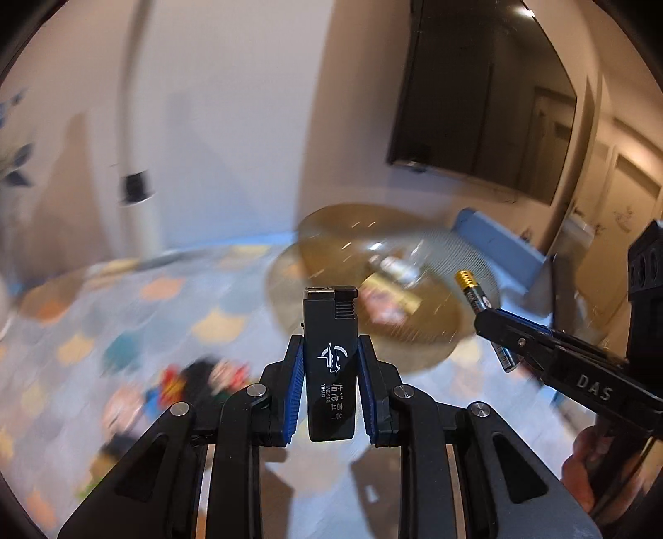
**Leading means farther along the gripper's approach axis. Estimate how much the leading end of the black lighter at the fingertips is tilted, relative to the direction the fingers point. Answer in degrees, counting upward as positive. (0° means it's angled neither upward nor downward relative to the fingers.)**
66

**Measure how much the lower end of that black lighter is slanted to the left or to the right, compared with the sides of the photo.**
0 degrees

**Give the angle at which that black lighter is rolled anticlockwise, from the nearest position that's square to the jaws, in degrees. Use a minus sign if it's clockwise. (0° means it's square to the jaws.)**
0

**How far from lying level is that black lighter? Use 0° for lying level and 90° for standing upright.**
42 degrees

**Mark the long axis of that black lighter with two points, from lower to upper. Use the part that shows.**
(330, 442) and (331, 287)

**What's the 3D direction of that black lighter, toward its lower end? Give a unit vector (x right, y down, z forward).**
[0.00, 0.98, -0.19]

